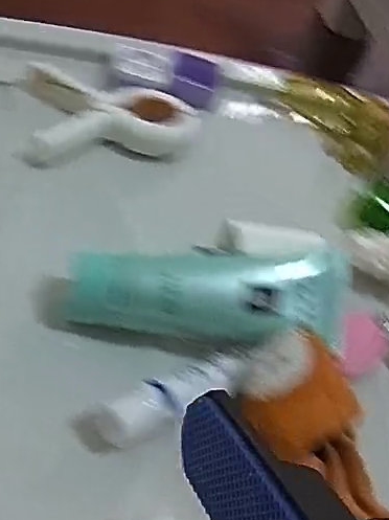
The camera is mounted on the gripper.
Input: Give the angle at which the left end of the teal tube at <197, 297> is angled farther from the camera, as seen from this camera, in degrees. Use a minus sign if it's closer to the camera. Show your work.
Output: Ends: left <45, 299>; right <346, 292>
Axis, right to left (right, down, forward): [-0.97, 0.01, -0.23]
Result: -15
